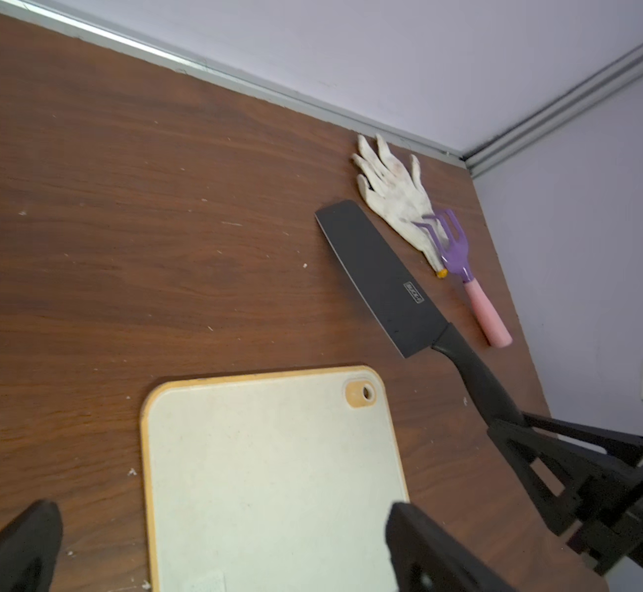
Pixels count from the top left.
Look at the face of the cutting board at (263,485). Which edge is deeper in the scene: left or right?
The right edge.
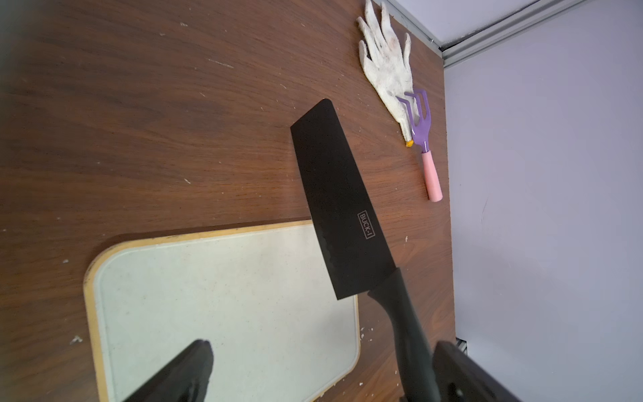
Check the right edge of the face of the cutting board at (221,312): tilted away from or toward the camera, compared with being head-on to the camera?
Away from the camera.
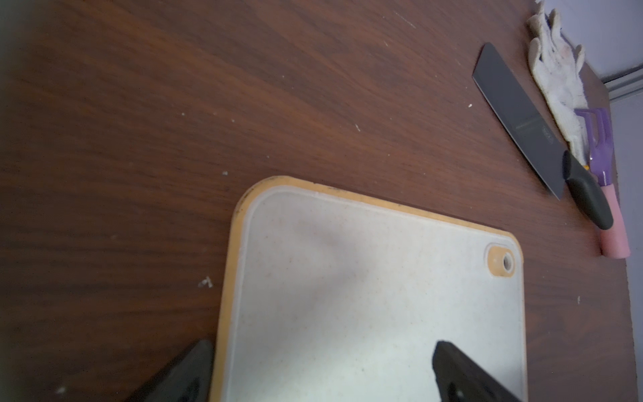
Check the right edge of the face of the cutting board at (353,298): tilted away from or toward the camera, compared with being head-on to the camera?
Away from the camera.
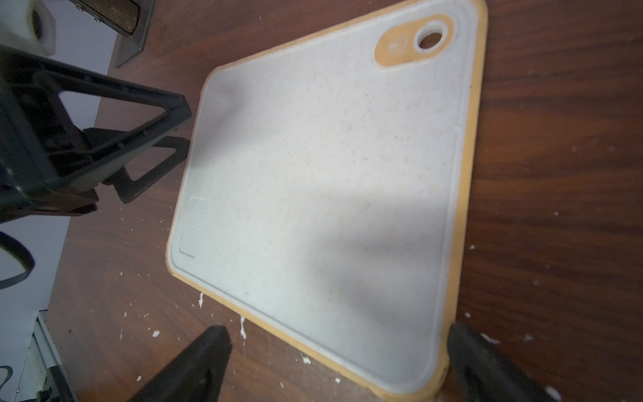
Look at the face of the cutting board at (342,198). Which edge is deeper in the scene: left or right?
The left edge.
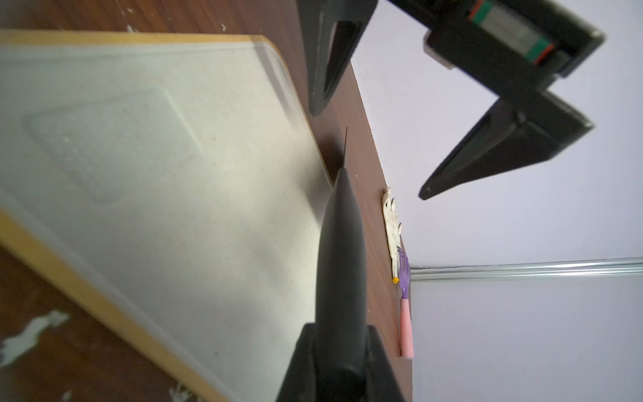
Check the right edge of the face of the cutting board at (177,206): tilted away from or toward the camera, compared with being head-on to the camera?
Away from the camera.
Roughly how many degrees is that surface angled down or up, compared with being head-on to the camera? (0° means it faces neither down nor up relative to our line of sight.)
Up by 10°.
